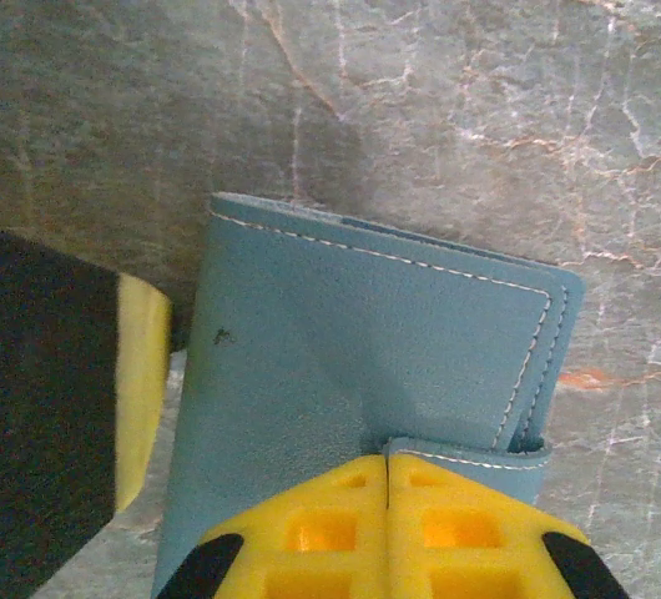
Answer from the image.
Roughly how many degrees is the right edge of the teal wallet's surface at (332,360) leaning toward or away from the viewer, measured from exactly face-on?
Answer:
1° toward
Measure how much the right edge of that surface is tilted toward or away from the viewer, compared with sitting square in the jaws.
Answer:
5° away
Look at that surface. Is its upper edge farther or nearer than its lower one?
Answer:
Nearer
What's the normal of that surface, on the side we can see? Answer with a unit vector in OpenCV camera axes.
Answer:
(-0.03, 0.29, -0.96)
